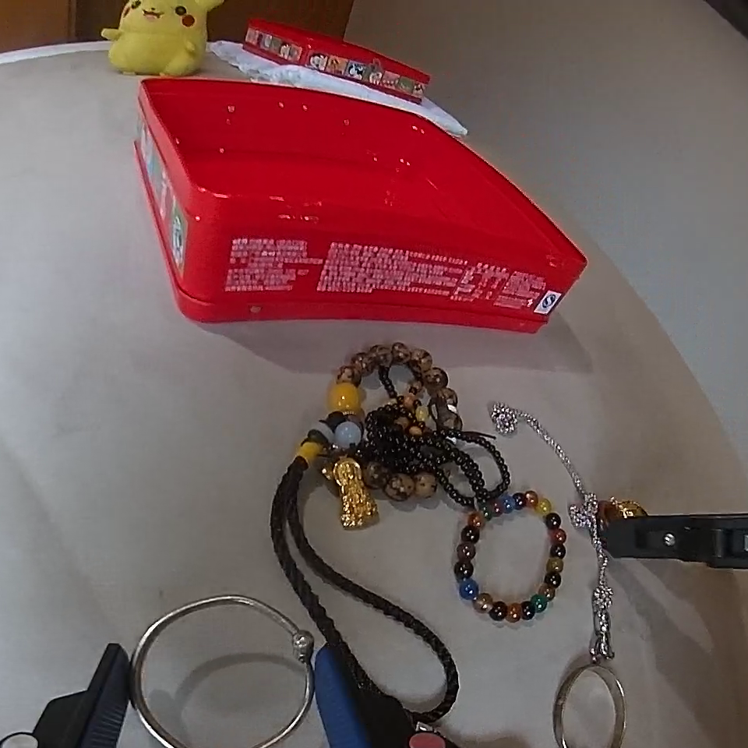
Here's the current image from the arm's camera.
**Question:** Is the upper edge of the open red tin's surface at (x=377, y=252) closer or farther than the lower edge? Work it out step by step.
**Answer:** Normal (right, down, forward): x=0.38, y=0.74, z=-0.55
Result: closer

